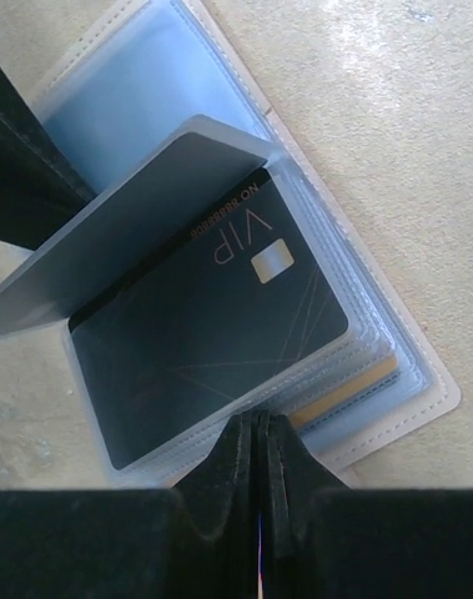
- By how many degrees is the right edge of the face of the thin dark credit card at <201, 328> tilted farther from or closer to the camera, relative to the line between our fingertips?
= Closer to the camera by 23 degrees
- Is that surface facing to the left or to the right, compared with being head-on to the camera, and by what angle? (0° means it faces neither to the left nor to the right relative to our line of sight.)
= To the left by 29 degrees
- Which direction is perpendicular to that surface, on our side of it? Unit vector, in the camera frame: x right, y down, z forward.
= [-0.44, -0.07, -0.90]
